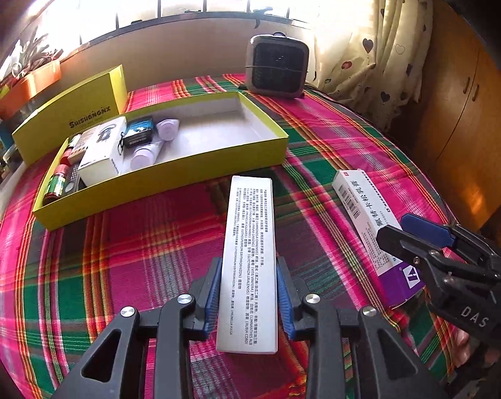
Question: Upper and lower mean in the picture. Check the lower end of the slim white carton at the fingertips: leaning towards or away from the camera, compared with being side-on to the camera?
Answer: Towards the camera

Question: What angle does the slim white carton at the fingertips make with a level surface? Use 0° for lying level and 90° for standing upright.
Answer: 2°

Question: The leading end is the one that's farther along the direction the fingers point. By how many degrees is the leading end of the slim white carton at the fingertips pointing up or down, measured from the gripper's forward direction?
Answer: Up by 40°

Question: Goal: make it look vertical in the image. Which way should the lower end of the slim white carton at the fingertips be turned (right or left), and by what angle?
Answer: Turn it right by 2°

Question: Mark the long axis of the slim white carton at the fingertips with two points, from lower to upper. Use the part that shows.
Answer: x=246, y=354 and x=252, y=176

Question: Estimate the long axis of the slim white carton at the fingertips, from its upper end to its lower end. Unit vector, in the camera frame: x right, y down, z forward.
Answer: (-0.03, 0.78, -0.63)

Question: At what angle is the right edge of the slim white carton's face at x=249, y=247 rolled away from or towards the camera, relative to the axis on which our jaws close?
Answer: Towards the camera by 1°

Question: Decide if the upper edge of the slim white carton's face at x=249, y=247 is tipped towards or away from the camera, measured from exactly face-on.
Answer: Away from the camera

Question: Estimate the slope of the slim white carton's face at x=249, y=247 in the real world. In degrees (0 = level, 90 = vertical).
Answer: 5°

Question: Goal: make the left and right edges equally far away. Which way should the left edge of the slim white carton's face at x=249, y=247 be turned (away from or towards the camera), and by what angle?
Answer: 0°

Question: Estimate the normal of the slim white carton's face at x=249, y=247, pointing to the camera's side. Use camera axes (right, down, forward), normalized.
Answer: (0.00, -0.63, -0.77)

